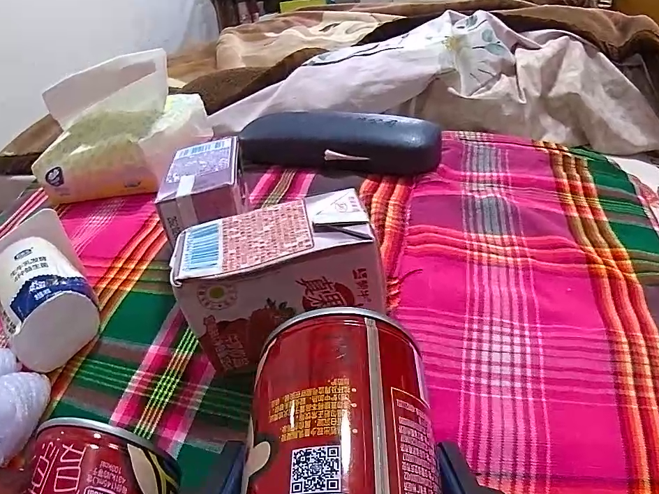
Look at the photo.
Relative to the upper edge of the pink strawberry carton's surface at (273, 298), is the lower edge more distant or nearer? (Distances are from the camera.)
more distant
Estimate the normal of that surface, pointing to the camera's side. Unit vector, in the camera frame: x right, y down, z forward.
x=0.13, y=0.54, z=-0.83
